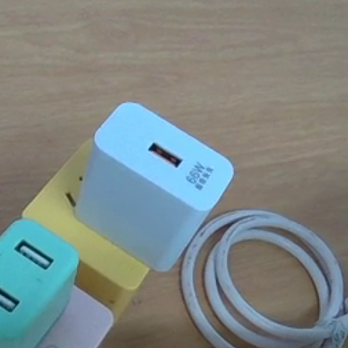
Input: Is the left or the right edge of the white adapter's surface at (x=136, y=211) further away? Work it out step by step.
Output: Normal (right, down, forward): [-0.43, 0.61, -0.67]
Result: Left
